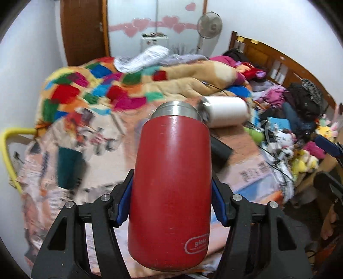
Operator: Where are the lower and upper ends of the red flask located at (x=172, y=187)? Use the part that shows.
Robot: (x=167, y=271) and (x=176, y=101)
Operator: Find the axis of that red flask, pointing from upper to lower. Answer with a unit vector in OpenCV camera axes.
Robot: [-0.05, 0.92, -0.39]
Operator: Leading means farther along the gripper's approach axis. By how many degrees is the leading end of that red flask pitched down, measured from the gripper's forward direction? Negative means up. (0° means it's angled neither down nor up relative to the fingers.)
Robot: -51
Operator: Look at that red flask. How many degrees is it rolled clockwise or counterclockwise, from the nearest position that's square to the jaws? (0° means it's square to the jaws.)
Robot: 4° clockwise
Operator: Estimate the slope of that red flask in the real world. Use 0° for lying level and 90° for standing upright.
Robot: 14°
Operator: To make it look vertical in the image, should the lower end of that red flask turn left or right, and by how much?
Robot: turn it 3° right
